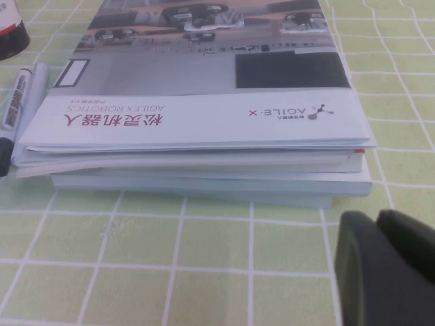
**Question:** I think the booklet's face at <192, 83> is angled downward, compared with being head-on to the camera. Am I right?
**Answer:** nope

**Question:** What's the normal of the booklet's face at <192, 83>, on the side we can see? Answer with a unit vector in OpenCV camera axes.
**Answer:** [-0.04, -0.73, -0.68]

